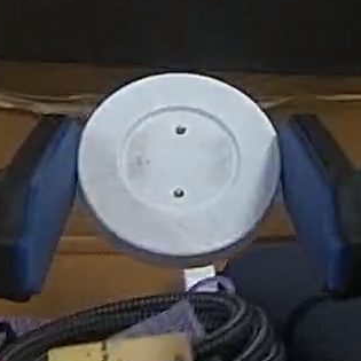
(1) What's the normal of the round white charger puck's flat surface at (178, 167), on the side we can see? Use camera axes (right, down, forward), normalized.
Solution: x=-0.03, y=-0.37, z=-0.93
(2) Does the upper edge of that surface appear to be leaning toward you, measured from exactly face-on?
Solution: nope
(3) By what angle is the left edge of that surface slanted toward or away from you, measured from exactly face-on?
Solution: away by 2°
